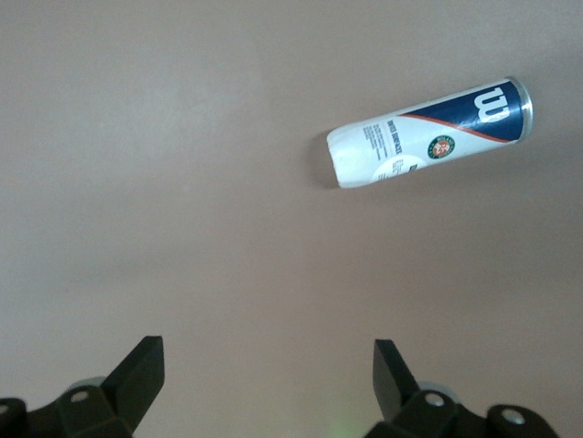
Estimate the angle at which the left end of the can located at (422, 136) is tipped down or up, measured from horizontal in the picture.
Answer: 15 degrees down
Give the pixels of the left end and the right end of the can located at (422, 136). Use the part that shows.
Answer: (332, 161) and (532, 106)
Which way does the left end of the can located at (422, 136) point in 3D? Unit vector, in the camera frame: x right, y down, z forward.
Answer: x=-0.96, y=0.24, z=0.16
